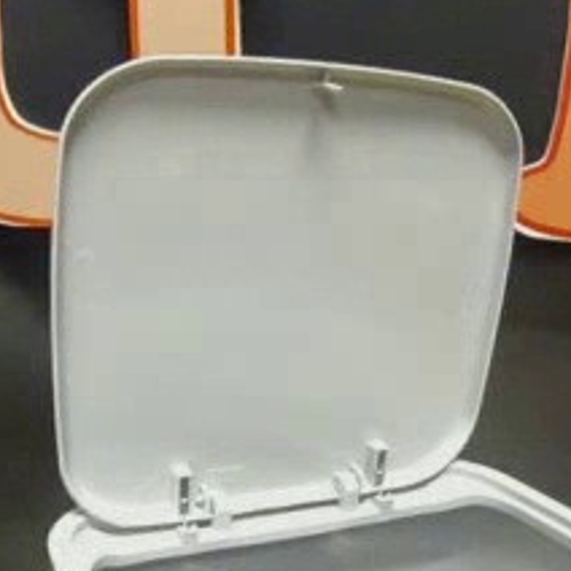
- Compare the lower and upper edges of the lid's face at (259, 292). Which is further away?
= Lower
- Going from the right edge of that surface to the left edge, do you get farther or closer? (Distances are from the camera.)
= Closer
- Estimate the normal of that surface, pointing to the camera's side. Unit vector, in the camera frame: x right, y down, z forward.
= (0.44, 0.24, -0.86)
